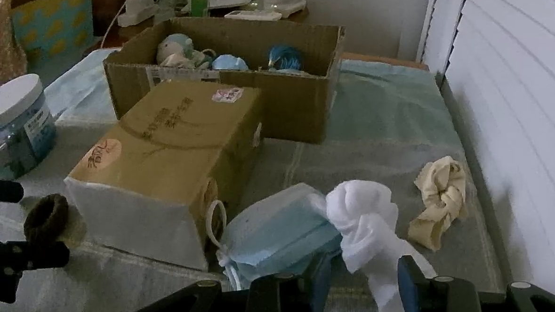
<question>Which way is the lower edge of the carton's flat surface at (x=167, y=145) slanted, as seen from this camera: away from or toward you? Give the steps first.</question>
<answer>Normal (right, down, forward): [0.01, -0.78, -0.62]
Result: Toward.</answer>
